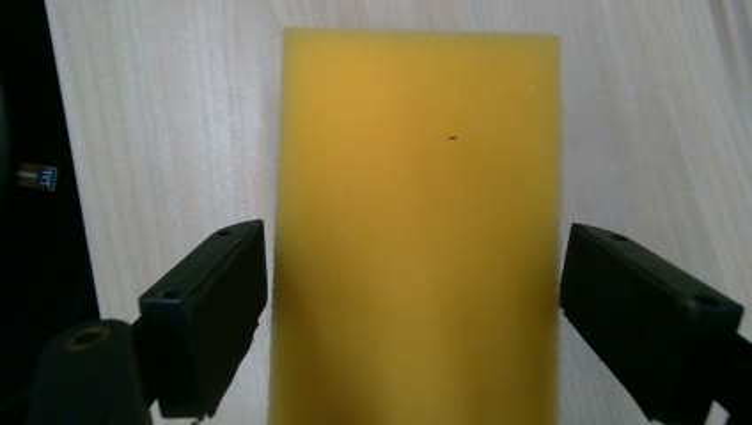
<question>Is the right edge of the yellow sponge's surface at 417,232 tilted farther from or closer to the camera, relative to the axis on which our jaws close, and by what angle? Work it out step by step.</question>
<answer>Normal (right, down, forward): [-0.01, -0.04, -1.00]
Line between the fingertips: [1.00, 0.01, 0.01]
Result: 1° closer to the camera.</answer>
